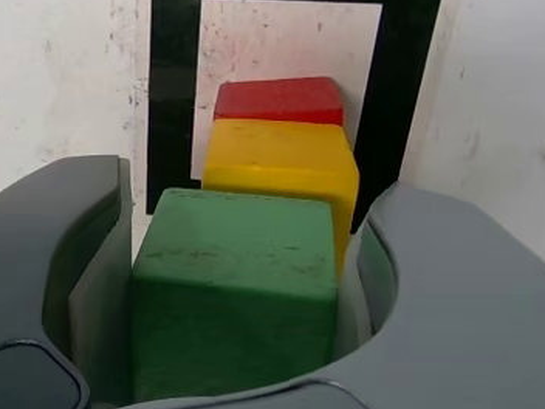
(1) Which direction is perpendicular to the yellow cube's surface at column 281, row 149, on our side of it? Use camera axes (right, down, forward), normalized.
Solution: [0.08, -0.91, -0.42]
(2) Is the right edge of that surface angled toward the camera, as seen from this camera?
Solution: nope
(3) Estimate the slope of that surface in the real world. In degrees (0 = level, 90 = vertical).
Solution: 90°
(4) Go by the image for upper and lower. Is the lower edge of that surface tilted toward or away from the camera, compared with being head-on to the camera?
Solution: toward the camera
